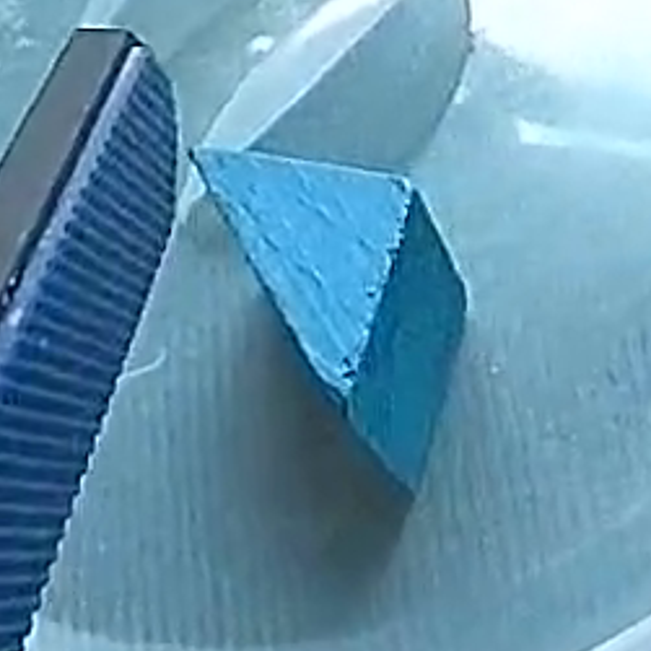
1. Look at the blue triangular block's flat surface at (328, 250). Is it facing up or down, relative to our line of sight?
Up
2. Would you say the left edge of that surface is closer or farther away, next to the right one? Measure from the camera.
Farther away
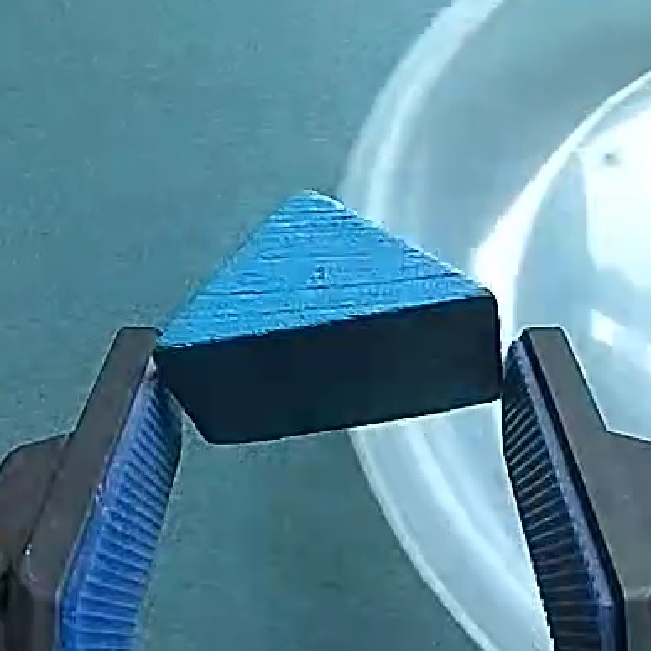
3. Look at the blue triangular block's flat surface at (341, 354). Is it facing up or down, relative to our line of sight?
Down
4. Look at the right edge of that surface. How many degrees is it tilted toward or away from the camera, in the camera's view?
4 degrees away
